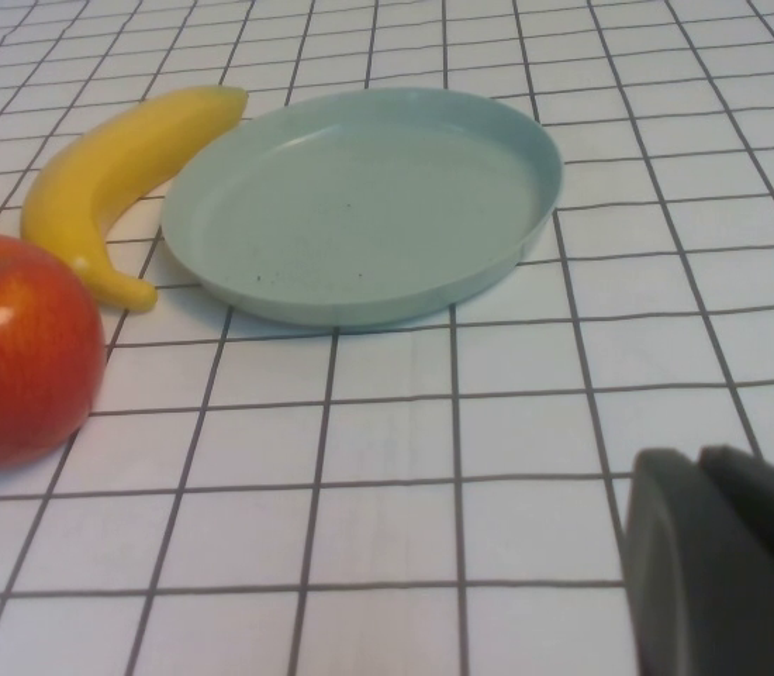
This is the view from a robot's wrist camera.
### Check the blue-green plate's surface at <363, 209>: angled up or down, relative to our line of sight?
up

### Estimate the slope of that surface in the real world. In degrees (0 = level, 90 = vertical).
1°

